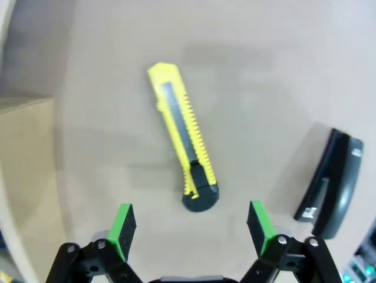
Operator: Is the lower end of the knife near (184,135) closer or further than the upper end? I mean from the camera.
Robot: Further.
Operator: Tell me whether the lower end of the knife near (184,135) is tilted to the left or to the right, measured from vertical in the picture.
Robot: To the right.
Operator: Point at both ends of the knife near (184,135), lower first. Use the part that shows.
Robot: (210,209) and (159,62)
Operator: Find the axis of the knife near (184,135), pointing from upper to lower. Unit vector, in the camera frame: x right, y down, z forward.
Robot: x=0.32, y=0.92, z=0.23
